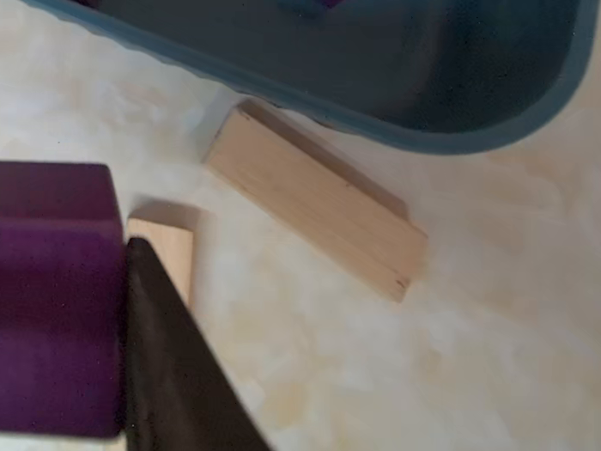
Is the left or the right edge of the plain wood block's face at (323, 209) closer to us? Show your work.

Normal (right, down, forward): x=0.27, y=0.01, z=-0.96
Result: The left edge

